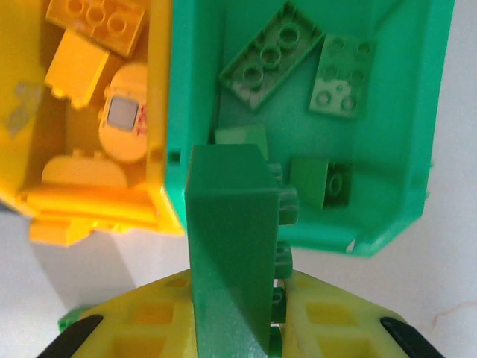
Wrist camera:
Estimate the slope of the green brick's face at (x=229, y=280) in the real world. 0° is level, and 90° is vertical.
20 deg
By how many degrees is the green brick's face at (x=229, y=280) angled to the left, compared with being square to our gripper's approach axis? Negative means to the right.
-6
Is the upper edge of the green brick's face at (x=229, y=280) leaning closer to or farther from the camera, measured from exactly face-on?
closer
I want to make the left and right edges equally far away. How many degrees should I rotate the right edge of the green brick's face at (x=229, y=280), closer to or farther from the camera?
turn it closer to the camera by 5 deg
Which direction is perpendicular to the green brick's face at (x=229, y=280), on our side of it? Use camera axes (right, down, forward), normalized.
x=0.09, y=0.40, z=-0.91
